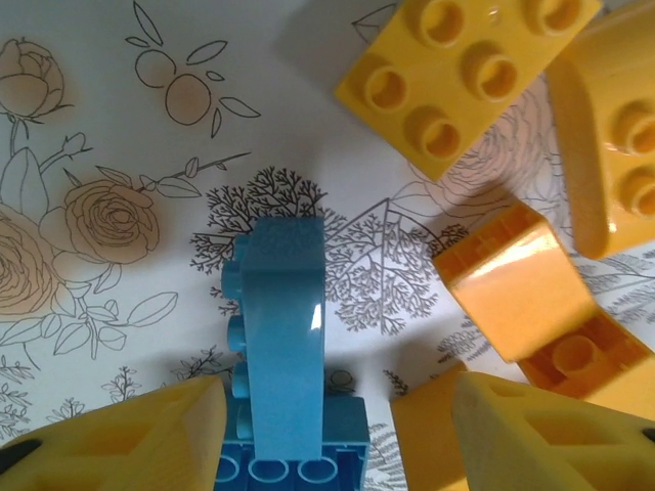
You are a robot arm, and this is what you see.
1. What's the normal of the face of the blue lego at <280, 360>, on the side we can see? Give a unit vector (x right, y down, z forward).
x=-0.01, y=0.44, z=-0.90
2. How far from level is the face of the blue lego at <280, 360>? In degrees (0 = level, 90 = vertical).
2°
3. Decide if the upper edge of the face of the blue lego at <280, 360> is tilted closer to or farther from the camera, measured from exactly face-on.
Closer to the camera
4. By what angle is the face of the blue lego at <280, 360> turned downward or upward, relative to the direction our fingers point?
0°
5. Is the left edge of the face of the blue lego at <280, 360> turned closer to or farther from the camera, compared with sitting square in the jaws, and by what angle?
0°
